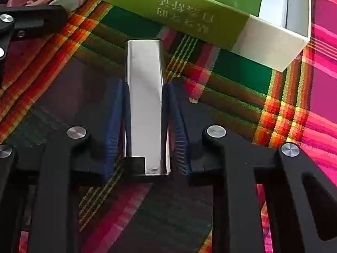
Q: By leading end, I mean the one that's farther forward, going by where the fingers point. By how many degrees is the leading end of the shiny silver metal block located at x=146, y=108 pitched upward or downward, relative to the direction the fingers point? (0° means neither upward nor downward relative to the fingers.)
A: up by 36 degrees
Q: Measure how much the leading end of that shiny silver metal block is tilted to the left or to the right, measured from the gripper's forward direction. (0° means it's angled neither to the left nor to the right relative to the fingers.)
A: left by 3 degrees
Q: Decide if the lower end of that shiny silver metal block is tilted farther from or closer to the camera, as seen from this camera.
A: closer
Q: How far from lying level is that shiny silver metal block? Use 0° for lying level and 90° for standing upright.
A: 1 degree
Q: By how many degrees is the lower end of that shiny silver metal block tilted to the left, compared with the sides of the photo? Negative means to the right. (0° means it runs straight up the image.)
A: -3
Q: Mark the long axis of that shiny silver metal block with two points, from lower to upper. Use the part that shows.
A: x=149, y=177 and x=142, y=38
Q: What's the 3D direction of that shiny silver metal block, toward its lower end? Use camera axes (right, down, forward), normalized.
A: [0.09, 0.96, -0.26]
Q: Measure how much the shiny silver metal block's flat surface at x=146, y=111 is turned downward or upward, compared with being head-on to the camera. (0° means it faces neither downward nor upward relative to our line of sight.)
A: up by 19 degrees
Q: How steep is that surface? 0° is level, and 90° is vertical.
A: 2 degrees
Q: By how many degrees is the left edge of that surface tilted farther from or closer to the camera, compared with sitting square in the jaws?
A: farther by 1 degree
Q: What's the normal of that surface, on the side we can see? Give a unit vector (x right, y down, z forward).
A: [0.08, -0.27, -0.96]
